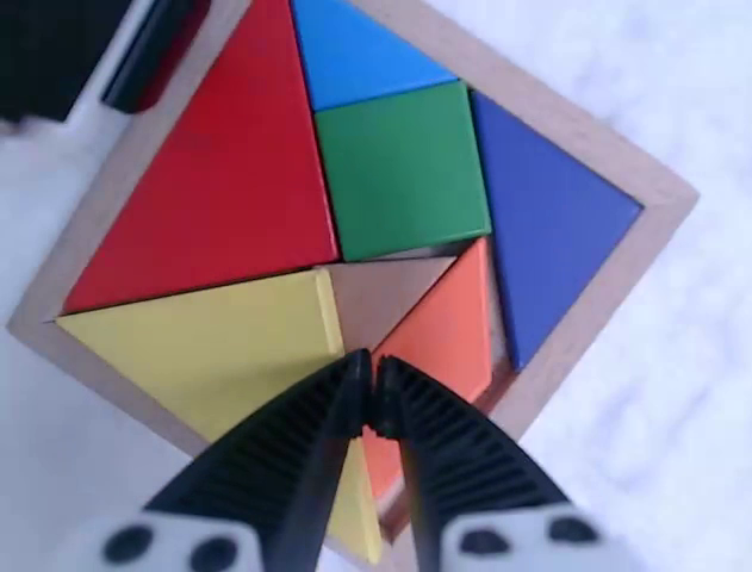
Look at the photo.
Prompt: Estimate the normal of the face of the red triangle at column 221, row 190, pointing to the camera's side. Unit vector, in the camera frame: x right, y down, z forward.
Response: (-0.12, 0.14, -0.98)

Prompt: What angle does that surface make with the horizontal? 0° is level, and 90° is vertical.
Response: 5 degrees

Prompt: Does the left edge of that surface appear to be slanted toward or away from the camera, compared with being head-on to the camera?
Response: away from the camera

